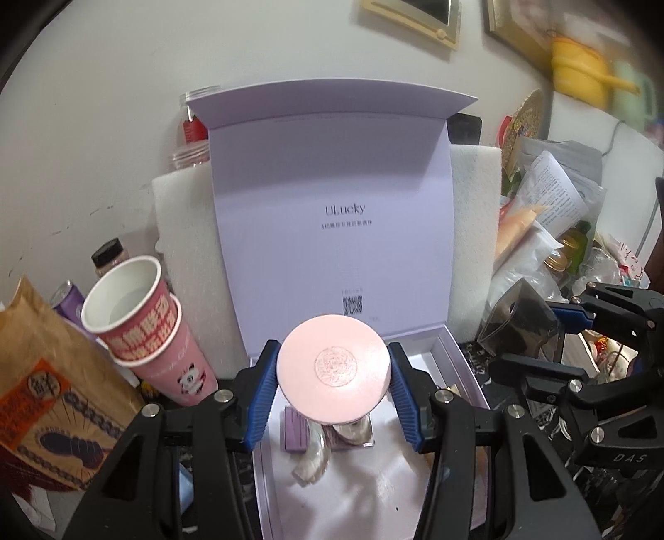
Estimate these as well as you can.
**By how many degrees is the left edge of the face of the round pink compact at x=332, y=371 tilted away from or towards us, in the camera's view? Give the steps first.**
Normal (right, down, forward): [0.05, -0.59, -0.81]
Result: 3° towards

